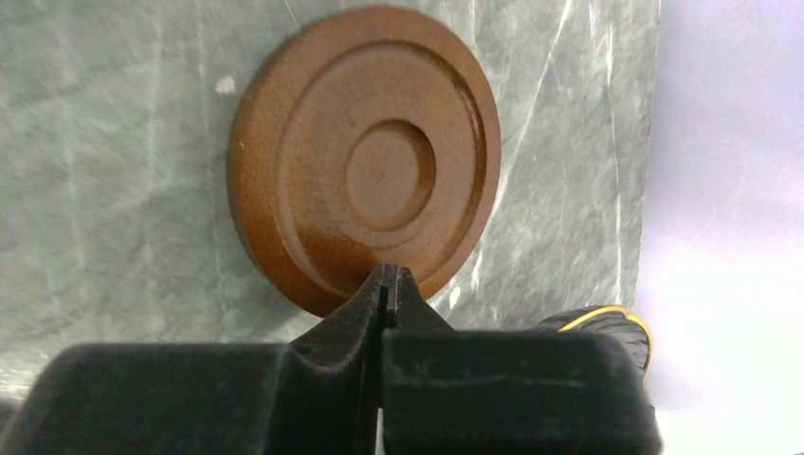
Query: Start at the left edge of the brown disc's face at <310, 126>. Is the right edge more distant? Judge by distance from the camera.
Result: yes
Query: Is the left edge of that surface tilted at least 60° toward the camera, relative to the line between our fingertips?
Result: no
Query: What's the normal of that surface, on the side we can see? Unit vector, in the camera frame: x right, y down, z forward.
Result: (0.60, 0.25, -0.76)
